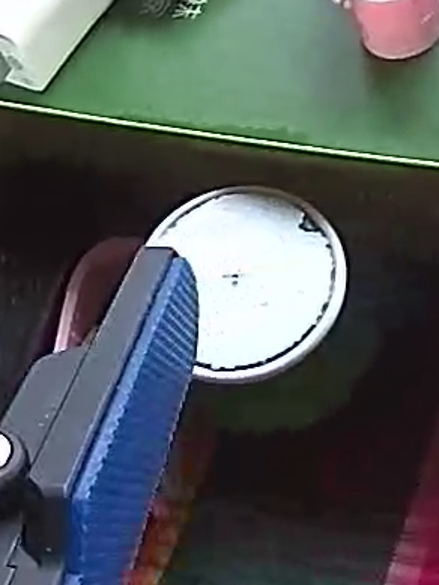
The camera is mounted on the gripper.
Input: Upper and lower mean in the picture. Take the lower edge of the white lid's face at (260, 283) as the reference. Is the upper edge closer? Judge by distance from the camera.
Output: No.
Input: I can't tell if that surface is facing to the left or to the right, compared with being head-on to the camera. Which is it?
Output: Left.
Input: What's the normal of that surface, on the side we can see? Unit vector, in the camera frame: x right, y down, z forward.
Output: (-0.26, -0.41, -0.87)
